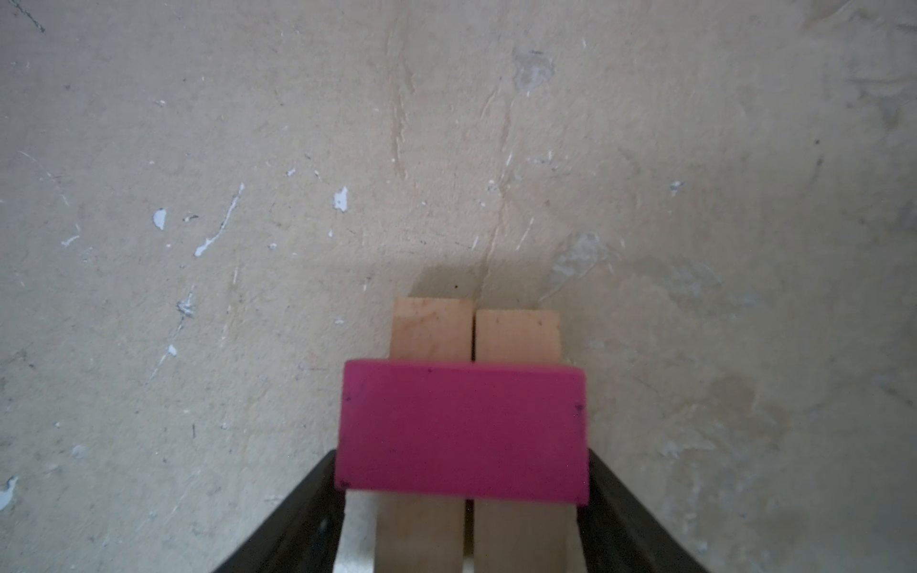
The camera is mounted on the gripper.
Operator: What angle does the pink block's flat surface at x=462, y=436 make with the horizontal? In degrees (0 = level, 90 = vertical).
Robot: 0 deg
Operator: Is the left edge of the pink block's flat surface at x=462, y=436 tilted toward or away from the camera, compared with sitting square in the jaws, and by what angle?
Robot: 4 deg away
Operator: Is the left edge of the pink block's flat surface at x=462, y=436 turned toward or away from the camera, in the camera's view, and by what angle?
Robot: 3 deg away
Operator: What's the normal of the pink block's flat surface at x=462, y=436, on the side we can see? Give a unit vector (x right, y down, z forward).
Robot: [-0.06, -0.16, -0.99]
